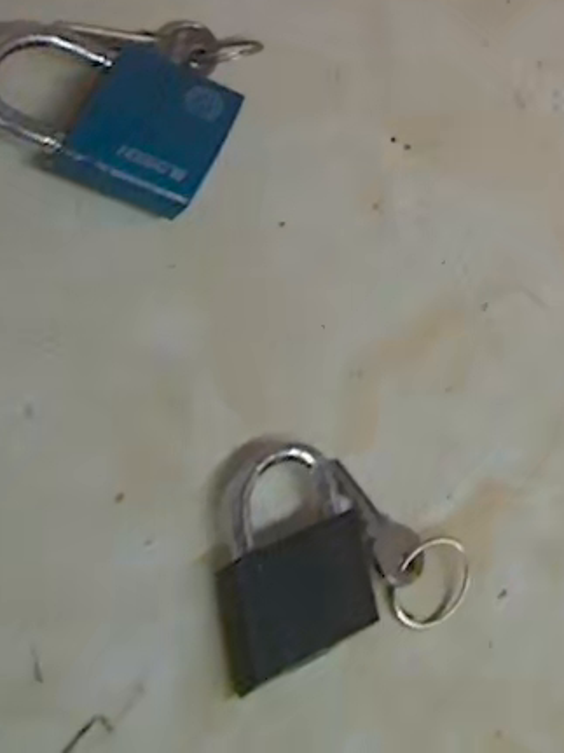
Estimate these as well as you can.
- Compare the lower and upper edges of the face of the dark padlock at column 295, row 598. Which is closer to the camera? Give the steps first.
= Normal (right, down, forward): (0.38, -0.31, -0.87)
Result: the lower edge
